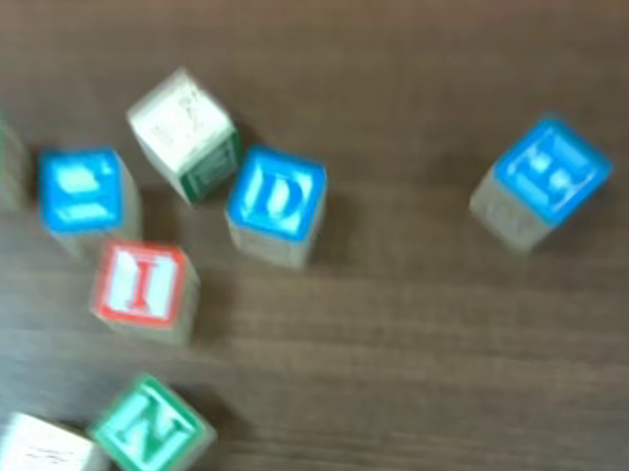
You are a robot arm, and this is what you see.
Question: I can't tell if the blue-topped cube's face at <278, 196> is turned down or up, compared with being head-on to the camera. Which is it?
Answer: Up

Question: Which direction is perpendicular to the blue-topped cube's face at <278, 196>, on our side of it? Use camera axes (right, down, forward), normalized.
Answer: [0.01, -0.33, -0.94]

